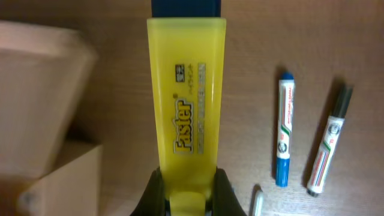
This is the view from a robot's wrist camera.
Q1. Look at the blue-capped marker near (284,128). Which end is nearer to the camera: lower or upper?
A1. upper

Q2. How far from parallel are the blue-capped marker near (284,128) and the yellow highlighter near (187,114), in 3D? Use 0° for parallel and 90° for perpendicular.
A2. 10 degrees

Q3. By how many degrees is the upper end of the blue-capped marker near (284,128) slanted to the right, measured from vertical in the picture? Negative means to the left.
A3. 3

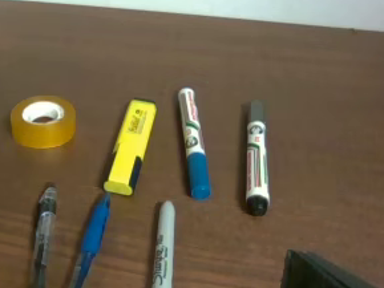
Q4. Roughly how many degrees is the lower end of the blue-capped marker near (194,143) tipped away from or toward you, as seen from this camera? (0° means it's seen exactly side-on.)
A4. toward by 48 degrees

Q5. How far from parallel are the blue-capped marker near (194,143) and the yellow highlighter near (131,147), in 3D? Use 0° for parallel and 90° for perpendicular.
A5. 11 degrees

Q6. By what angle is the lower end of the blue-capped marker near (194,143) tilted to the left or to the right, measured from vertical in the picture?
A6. right by 9 degrees

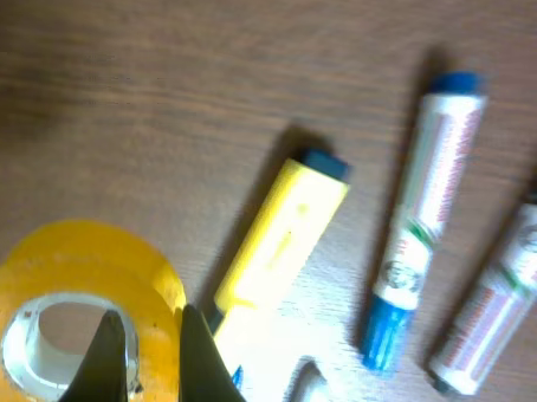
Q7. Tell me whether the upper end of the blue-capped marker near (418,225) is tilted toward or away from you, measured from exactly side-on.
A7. toward

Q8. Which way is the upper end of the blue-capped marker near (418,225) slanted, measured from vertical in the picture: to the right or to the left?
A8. right

